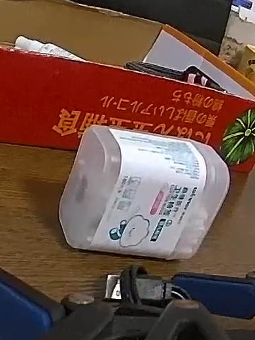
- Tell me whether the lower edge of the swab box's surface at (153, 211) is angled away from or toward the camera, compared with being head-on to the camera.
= away
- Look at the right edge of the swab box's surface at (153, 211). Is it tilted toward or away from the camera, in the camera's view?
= away
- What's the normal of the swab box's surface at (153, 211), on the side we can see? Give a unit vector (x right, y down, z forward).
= (0.36, 0.52, -0.77)
